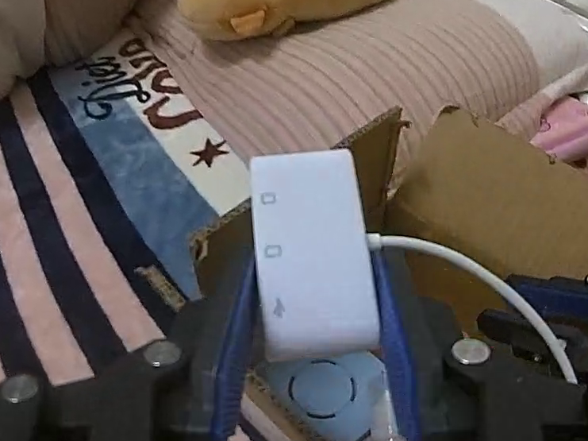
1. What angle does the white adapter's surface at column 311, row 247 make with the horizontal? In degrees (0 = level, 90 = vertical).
19 deg.
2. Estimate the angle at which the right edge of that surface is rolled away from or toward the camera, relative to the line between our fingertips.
0 deg.
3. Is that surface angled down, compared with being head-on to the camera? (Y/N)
N
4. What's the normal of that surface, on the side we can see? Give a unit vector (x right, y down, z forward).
[-0.03, -0.37, -0.93]
